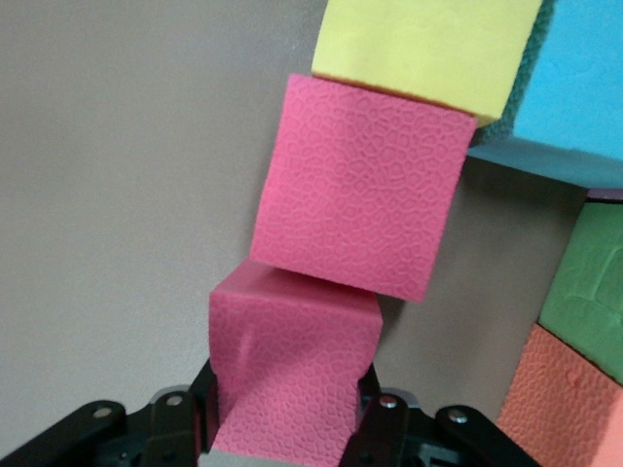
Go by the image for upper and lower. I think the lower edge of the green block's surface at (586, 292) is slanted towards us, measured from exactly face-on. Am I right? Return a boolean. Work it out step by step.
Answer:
Normal (right, down, forward): [-0.96, -0.27, 0.01]
Result: true
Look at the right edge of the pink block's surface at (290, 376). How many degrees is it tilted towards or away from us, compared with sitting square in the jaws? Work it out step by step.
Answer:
Normal (right, down, forward): [-0.08, 0.13, -0.99]
Line between the fingertips: [1.00, -0.02, -0.01]
Result: 4 deg towards
